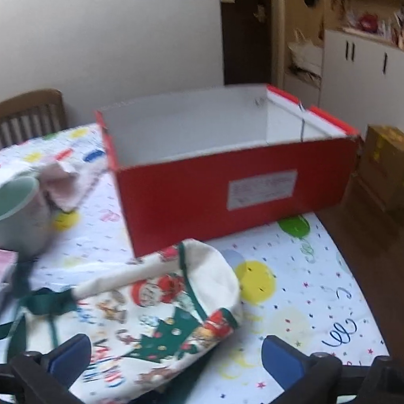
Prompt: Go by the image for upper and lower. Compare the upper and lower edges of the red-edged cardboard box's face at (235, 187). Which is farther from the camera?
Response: The lower edge.

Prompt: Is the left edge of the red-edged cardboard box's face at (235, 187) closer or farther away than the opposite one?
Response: Closer.

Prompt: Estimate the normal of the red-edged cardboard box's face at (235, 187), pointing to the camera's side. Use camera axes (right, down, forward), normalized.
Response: (0.35, 0.60, -0.72)

